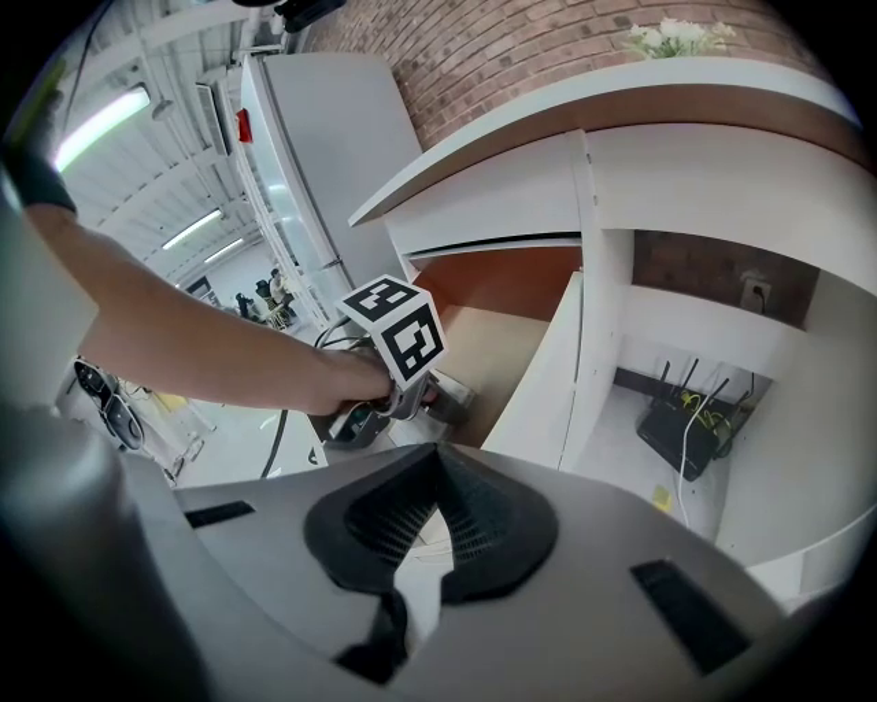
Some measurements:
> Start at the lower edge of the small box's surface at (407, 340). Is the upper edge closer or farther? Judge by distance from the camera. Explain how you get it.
Normal (right, down, forward): [0.64, 0.24, -0.73]
Result: Closer
